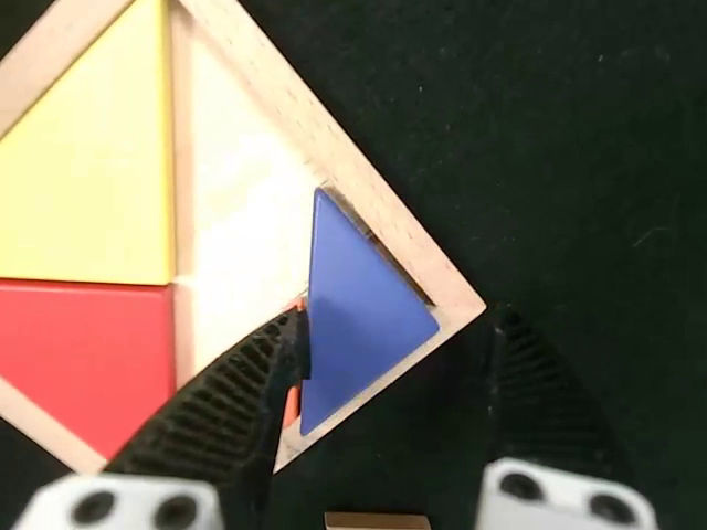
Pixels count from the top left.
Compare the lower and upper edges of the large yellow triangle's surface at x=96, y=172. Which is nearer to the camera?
upper
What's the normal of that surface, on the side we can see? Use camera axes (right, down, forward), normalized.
x=0.13, y=0.33, z=-0.94
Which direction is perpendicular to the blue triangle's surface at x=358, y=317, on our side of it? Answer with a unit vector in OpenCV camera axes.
x=0.02, y=0.20, z=-0.98
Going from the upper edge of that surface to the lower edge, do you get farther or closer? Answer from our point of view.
farther
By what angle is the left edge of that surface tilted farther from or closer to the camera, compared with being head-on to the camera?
closer by 2°
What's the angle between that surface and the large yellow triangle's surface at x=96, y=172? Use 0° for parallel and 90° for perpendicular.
10°
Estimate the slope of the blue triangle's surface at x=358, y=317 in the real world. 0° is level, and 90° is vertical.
9°
